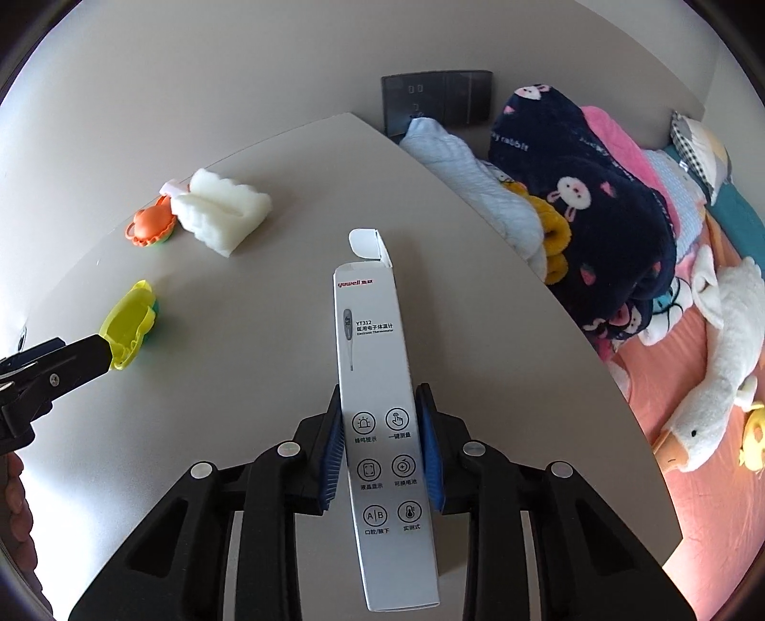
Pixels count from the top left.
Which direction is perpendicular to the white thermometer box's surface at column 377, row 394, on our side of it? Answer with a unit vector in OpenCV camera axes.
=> x=0.02, y=-0.47, z=-0.88
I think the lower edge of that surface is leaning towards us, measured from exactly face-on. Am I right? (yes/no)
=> Yes
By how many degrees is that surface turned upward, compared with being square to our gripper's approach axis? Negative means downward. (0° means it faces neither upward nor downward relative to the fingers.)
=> 41
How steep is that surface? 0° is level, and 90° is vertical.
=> 5 deg
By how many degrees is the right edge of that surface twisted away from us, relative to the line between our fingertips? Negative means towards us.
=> 1
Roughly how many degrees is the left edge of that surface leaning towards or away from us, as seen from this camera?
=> 0 deg
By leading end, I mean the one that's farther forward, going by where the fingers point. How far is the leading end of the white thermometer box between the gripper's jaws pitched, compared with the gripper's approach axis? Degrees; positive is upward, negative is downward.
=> 49
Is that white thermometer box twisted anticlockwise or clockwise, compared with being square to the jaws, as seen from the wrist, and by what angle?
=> 10 deg anticlockwise
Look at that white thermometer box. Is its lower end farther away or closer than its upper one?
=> Closer
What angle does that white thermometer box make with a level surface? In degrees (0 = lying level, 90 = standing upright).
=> 1 deg
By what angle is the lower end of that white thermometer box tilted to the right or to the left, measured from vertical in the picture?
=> 7 deg right
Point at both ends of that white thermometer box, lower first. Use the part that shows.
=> column 406, row 610 and column 357, row 229
